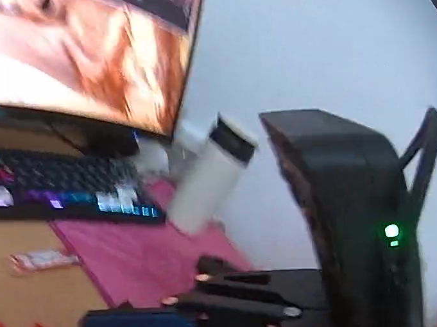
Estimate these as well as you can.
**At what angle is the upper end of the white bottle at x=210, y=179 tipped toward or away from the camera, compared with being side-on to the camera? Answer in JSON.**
{"direction": "toward", "degrees": 21}

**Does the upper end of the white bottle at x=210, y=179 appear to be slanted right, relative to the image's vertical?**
Yes.

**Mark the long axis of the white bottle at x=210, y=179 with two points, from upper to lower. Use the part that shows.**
x=239, y=128 and x=178, y=230

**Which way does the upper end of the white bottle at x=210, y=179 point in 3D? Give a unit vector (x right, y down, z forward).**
x=0.52, y=-0.80, z=-0.31

